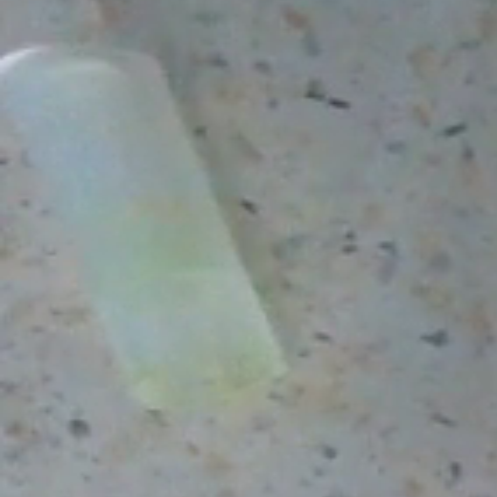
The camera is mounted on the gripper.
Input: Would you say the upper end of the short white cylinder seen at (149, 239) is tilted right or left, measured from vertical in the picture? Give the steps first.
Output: Ends: upper (75, 46); lower (213, 412)
Result: left
